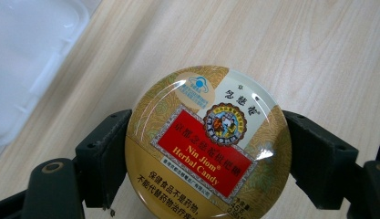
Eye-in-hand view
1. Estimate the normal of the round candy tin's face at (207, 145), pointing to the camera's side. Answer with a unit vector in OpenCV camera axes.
[0.00, -0.07, -1.00]
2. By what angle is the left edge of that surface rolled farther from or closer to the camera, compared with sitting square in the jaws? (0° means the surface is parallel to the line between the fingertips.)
1 degree farther from the camera.
